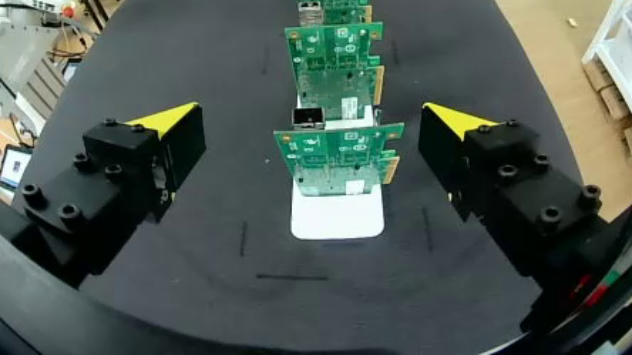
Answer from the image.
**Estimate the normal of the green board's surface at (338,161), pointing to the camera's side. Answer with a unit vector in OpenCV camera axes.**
[0.00, 0.94, -0.34]

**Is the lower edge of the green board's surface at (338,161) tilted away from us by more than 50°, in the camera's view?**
Yes.

